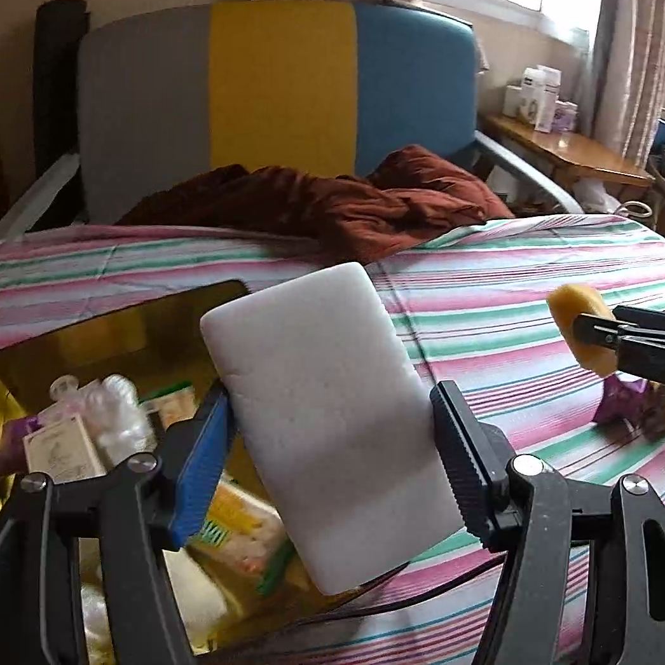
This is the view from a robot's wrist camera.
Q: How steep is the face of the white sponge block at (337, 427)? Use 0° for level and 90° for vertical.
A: 30°
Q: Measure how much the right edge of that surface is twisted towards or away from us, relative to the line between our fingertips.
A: 7° away from us
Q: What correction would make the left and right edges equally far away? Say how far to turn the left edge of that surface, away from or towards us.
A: turn it 9° away from us
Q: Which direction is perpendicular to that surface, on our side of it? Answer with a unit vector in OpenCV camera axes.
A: (0.14, -0.28, -0.95)
